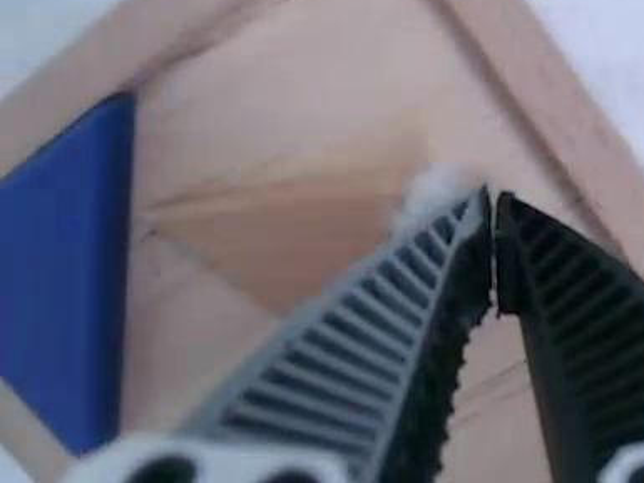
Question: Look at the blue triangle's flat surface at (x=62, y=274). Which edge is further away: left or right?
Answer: the left edge

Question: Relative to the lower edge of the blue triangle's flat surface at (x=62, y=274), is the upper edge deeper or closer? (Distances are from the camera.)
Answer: closer

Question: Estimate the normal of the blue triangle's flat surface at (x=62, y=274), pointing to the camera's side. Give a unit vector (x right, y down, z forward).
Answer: [-0.27, 0.37, -0.89]

